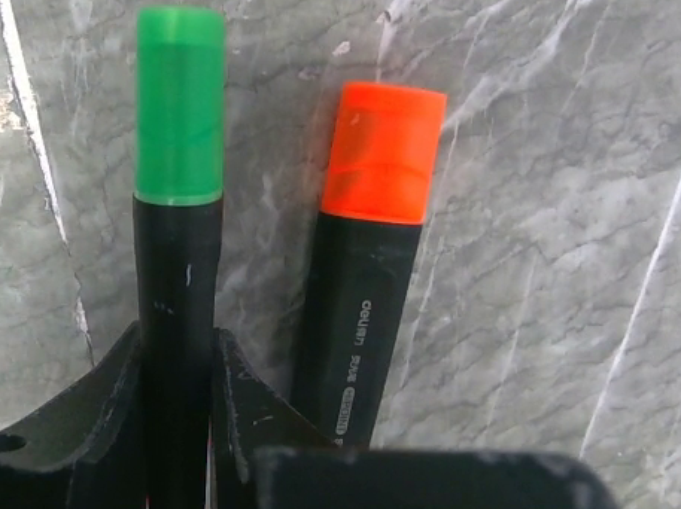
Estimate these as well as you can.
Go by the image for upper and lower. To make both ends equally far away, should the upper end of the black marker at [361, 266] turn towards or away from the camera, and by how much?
Turn it 12 deg away from the camera.
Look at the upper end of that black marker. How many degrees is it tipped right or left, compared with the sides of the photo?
11 deg right.
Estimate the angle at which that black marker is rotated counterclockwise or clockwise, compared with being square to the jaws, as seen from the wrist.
9 deg clockwise.
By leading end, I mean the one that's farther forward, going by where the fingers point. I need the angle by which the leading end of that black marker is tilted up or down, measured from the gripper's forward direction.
53 deg up.
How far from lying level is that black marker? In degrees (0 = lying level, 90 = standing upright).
2 deg.
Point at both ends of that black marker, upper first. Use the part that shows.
[396, 86] and [327, 441]
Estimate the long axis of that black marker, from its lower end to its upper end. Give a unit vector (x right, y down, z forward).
(0.17, -0.97, -0.17)
